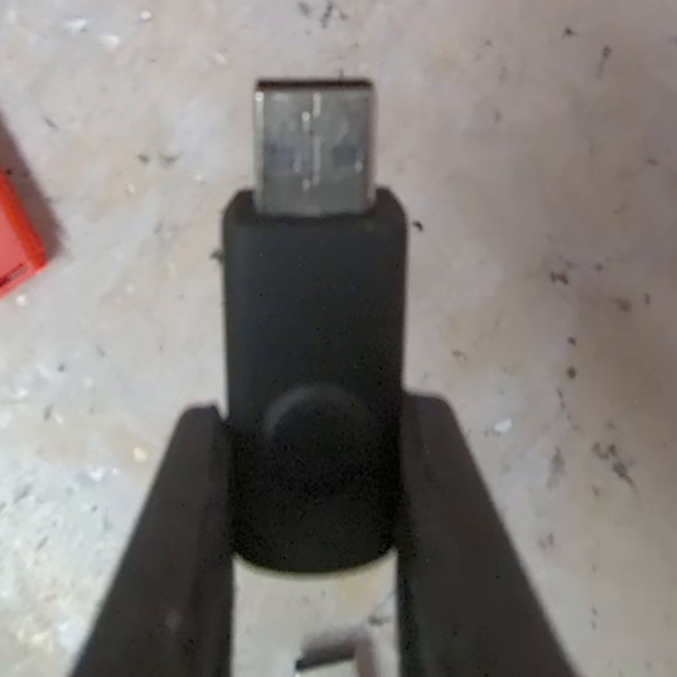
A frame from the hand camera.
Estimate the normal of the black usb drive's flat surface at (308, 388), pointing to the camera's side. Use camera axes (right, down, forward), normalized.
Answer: x=0.07, y=0.52, z=-0.85
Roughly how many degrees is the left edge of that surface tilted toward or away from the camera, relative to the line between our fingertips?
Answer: 2 degrees toward the camera
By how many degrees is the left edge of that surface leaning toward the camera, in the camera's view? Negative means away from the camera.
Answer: 3
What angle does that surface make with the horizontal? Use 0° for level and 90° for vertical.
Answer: 19 degrees
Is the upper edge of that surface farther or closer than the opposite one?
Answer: closer
